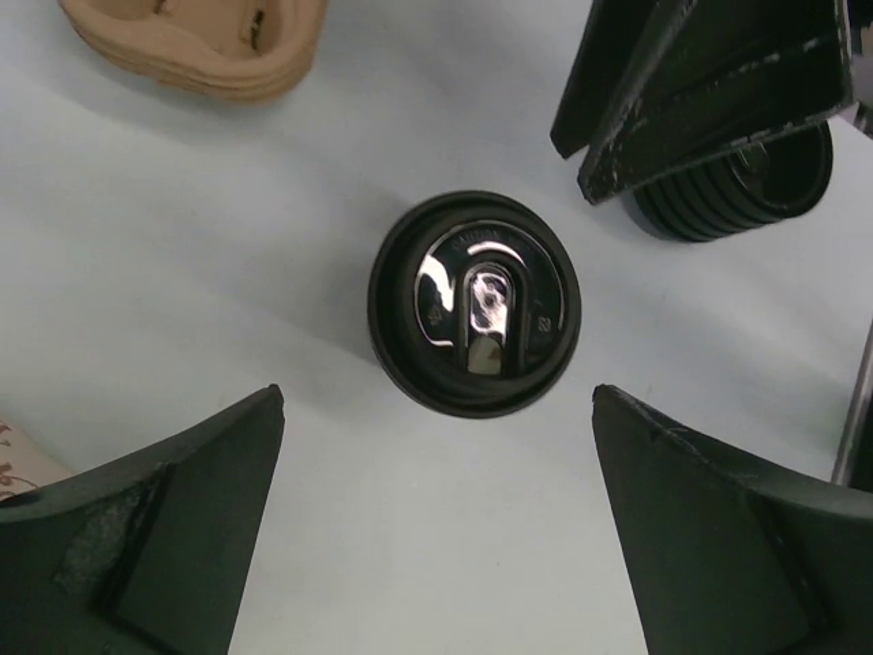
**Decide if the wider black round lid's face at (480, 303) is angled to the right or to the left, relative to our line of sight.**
Right.

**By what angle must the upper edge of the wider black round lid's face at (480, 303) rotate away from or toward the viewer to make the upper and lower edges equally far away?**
Turn it 7 degrees toward the viewer.

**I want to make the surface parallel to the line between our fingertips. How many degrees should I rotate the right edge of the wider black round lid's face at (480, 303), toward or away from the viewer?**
Turn it 17 degrees toward the viewer.

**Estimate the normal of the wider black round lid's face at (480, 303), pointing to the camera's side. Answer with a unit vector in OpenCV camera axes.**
[0.28, -0.08, -0.96]

